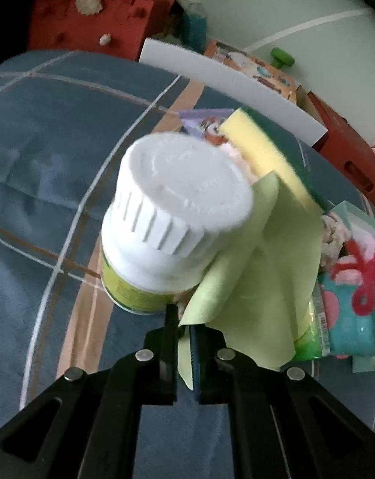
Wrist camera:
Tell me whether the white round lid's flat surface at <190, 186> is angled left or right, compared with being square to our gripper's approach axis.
Right.
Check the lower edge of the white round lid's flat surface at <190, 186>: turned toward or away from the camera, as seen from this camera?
Toward the camera.
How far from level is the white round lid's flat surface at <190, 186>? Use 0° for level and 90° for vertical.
5 degrees.
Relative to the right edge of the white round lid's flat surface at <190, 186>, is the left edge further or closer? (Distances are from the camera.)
Closer.
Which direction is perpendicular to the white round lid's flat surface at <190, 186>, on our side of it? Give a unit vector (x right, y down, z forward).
(0.36, -0.47, -0.80)
